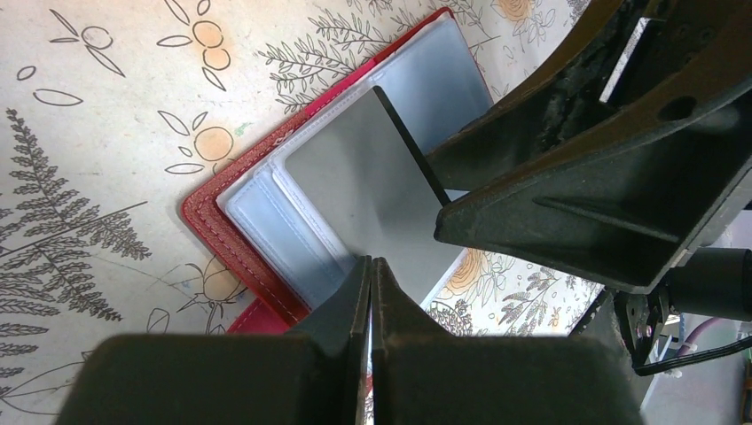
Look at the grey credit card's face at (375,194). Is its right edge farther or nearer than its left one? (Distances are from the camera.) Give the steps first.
Normal (right, down, forward): x=0.56, y=-0.01, z=-0.83
Result: Farther.

